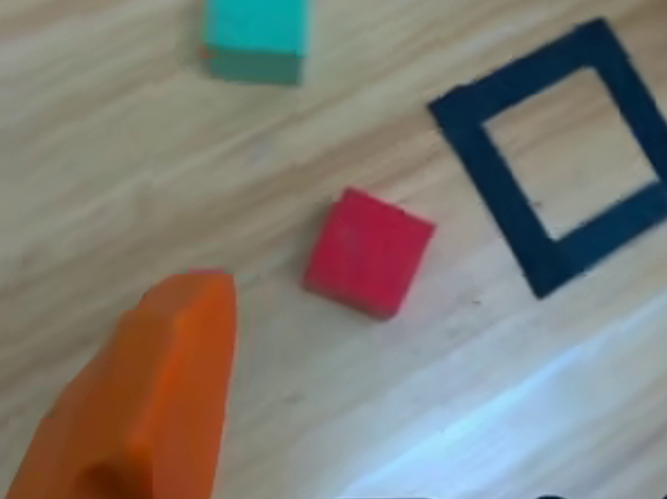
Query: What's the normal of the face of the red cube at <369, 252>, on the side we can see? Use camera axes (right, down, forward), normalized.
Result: x=0.02, y=-0.12, z=-0.99
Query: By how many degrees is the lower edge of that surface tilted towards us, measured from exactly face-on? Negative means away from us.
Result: 7
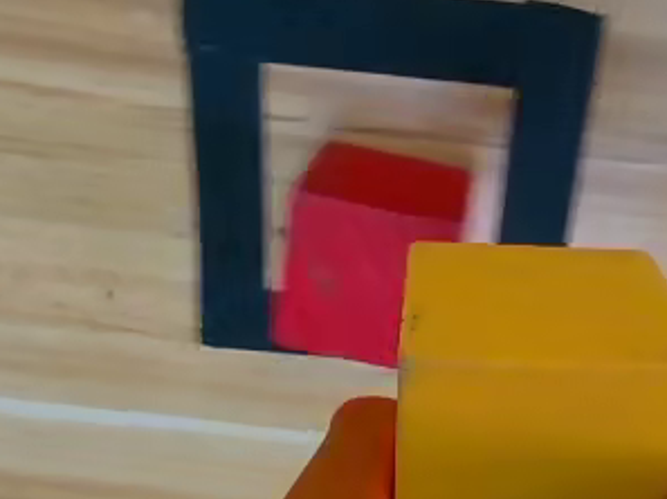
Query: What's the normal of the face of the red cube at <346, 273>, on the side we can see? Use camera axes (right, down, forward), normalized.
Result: x=-0.22, y=0.33, z=-0.92
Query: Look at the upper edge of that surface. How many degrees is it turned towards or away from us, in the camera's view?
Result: Towards us by 21 deg
